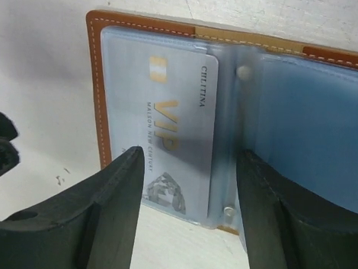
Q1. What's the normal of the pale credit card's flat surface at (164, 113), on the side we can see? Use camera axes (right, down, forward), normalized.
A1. x=-0.50, y=0.44, z=-0.75

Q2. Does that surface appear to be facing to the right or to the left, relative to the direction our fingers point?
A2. to the left

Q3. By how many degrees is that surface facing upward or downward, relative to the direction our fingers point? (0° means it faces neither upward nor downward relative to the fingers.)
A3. upward by 24 degrees

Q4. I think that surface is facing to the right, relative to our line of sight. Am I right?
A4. no

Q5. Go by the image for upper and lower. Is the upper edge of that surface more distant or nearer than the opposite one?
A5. nearer

